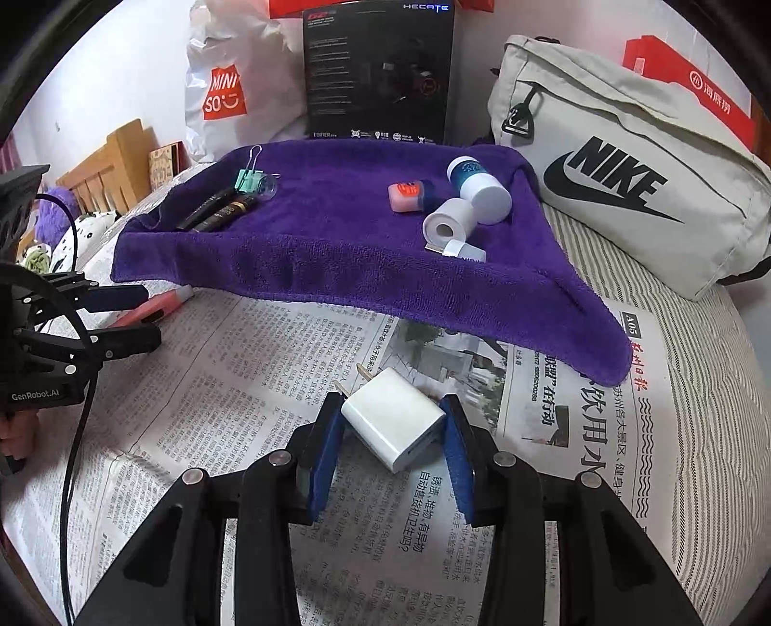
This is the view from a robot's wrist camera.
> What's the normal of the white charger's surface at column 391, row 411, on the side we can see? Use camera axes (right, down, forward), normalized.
(-0.05, -0.67, -0.74)
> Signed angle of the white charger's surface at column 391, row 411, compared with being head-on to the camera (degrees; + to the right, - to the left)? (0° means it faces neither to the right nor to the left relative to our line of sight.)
-2
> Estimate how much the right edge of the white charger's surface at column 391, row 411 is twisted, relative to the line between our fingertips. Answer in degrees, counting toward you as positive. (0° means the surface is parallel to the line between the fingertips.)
2
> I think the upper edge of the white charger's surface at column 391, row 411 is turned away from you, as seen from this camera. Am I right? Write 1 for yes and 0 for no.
1
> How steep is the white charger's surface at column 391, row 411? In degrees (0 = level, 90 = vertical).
3°
